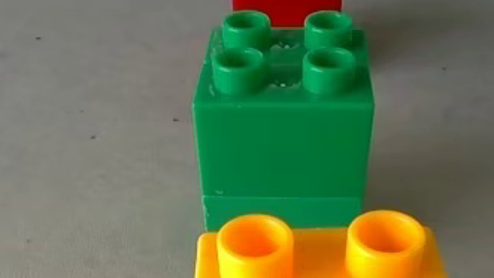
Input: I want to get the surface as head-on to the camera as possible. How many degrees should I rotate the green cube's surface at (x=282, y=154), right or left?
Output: turn it 2° right
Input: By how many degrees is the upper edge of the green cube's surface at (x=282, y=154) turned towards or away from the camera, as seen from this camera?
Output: 34° towards
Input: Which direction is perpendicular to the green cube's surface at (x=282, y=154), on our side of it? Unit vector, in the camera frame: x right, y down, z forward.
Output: [-0.07, 0.53, -0.84]
